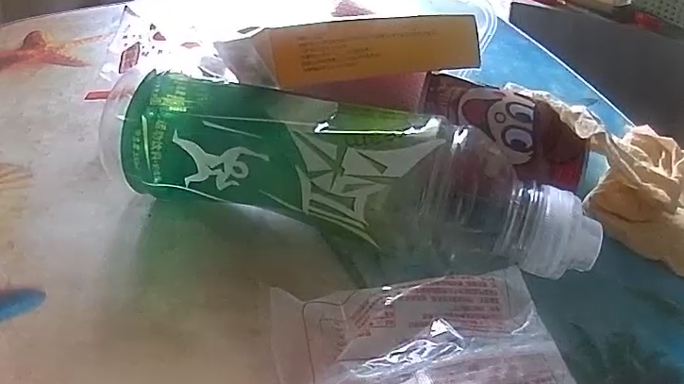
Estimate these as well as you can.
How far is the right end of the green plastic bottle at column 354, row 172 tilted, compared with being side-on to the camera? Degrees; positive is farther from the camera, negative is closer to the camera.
-4

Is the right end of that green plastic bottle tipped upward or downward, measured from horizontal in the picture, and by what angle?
15° down.

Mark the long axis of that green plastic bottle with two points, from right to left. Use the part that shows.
column 598, row 252 and column 101, row 121

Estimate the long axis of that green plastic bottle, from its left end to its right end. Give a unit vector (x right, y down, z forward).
x=0.97, y=0.25, z=-0.08

